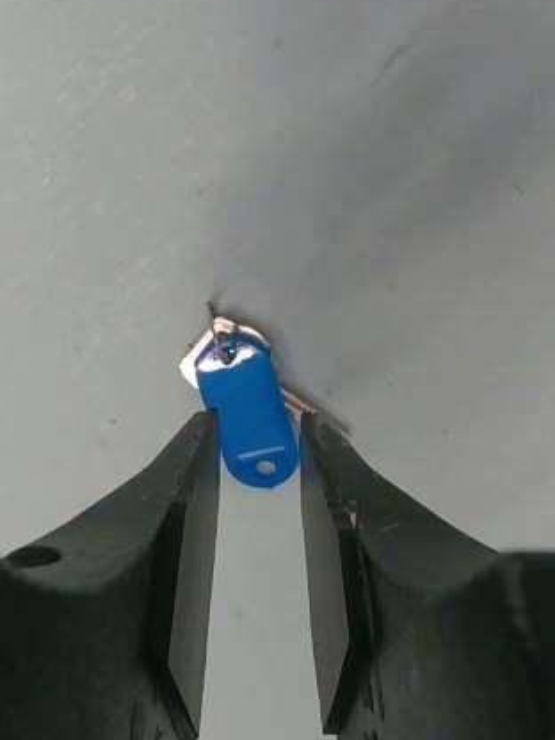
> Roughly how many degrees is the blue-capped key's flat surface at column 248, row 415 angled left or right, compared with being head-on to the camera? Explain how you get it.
Normal (right, down, forward): (0.00, 0.34, -0.94)
Result: 2 deg left
